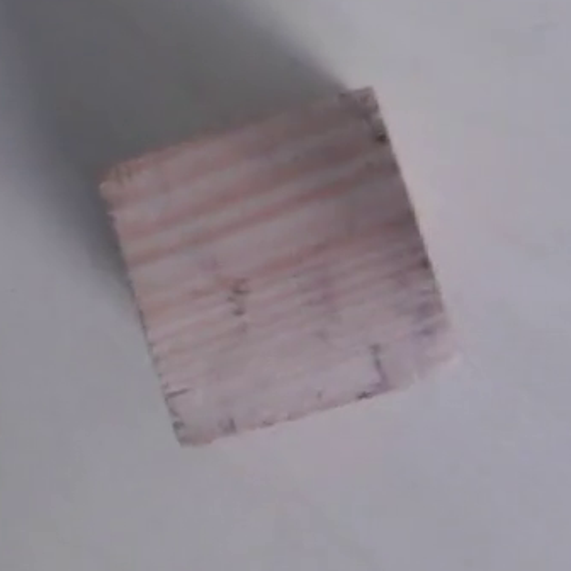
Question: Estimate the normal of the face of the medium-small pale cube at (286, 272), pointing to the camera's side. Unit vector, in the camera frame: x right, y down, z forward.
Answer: x=-0.04, y=0.14, z=-0.99

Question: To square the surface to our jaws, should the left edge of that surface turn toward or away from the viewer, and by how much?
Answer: turn it toward the viewer by 3°

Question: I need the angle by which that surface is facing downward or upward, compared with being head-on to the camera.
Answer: down by 7°

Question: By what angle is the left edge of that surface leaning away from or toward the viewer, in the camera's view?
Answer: away by 2°

